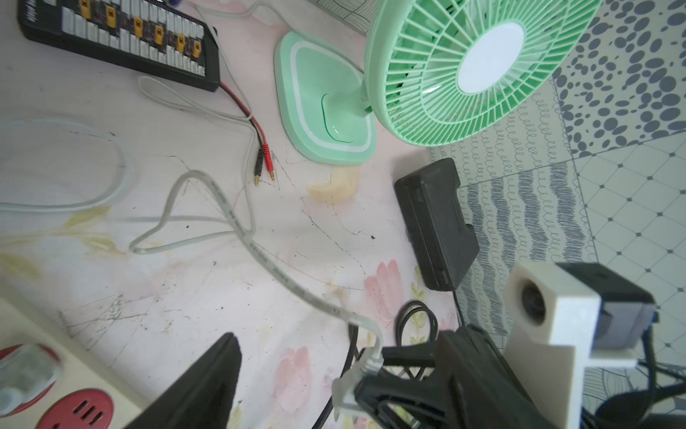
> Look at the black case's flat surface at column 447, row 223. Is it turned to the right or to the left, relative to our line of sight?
to the right
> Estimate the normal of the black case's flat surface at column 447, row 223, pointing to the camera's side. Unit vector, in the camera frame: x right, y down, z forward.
x=0.66, y=-0.15, z=-0.74
